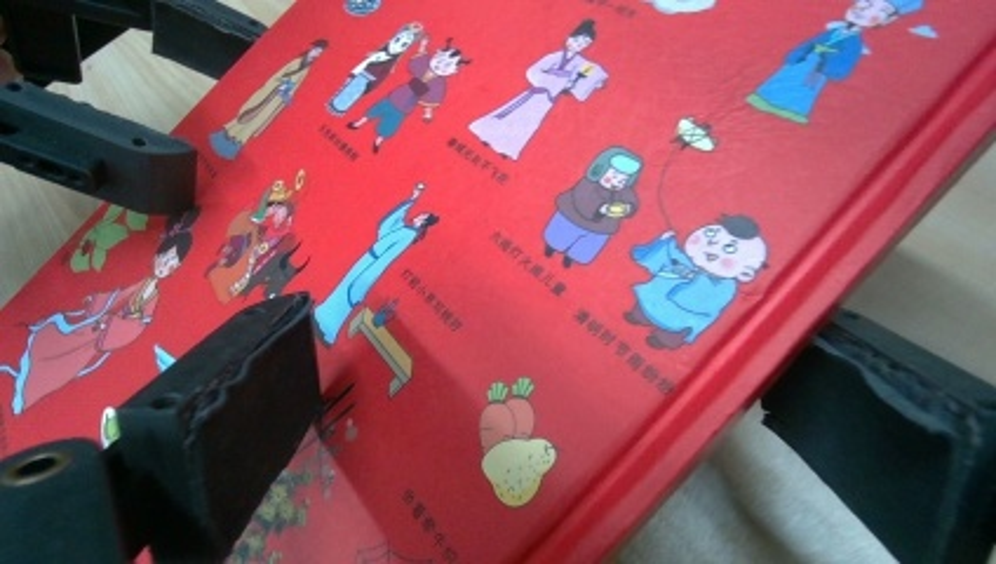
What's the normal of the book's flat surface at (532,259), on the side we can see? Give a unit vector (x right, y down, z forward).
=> [-0.38, -0.37, -0.85]
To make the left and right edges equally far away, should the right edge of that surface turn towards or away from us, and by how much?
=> Turn it 21 deg away from us
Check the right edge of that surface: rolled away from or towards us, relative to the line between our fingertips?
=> Towards
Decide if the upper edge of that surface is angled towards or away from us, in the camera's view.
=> Away
